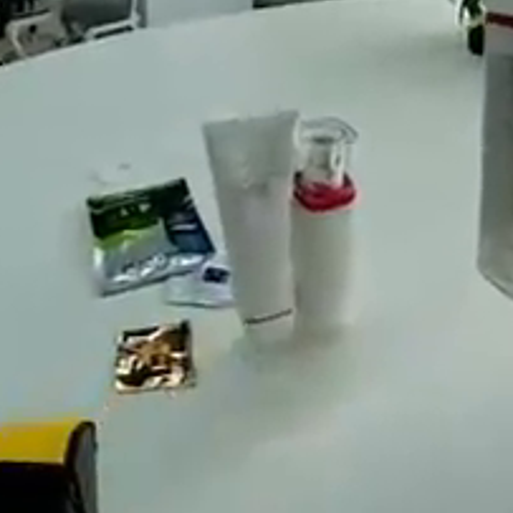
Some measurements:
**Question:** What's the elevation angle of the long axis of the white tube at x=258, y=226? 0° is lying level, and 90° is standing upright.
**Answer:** 87°.

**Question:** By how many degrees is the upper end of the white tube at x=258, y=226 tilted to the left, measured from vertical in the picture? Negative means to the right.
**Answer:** 6

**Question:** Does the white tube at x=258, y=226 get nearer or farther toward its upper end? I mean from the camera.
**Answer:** Nearer.

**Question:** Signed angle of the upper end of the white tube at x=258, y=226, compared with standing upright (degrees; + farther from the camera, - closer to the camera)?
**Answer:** 2

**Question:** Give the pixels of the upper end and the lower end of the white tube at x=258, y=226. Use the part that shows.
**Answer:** x=248, y=114 and x=271, y=338

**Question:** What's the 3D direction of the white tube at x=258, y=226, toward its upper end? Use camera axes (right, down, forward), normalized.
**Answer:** (-0.09, -0.79, -0.60)

